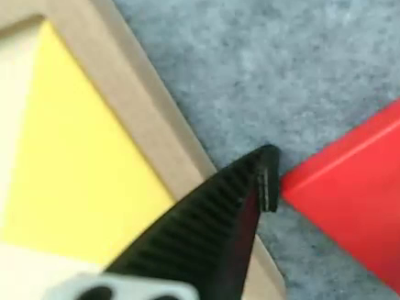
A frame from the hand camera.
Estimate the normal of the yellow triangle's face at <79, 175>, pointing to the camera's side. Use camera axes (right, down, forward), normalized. (-0.14, 0.62, -0.77)
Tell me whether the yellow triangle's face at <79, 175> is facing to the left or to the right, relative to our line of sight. Left
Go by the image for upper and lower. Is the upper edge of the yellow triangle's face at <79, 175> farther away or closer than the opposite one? Closer
